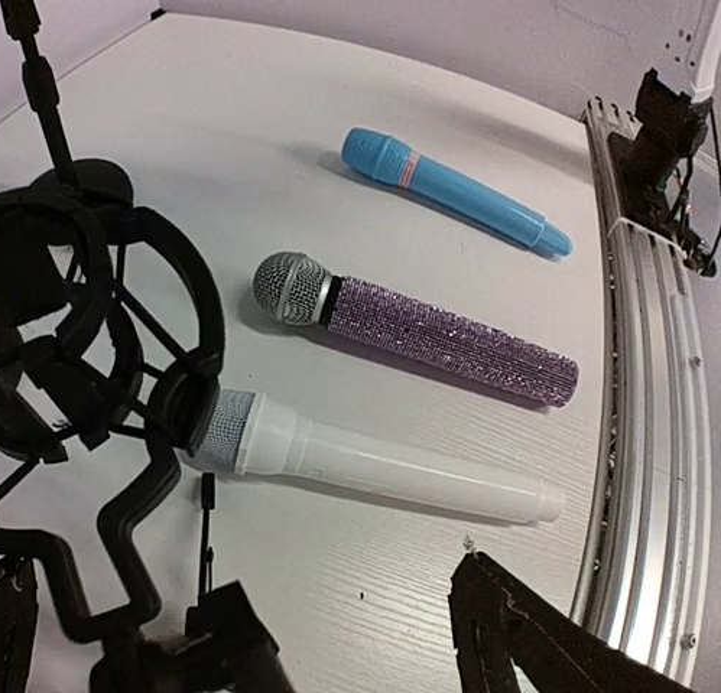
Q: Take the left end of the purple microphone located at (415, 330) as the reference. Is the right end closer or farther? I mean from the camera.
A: farther
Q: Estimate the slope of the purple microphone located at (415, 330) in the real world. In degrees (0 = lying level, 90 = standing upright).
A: 4 degrees
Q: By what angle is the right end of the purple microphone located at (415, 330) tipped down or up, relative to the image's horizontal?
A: down by 19 degrees
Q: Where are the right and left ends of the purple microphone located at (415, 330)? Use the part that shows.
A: (575, 387) and (254, 277)
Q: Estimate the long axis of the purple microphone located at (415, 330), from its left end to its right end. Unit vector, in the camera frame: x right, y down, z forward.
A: [0.95, 0.31, 0.09]
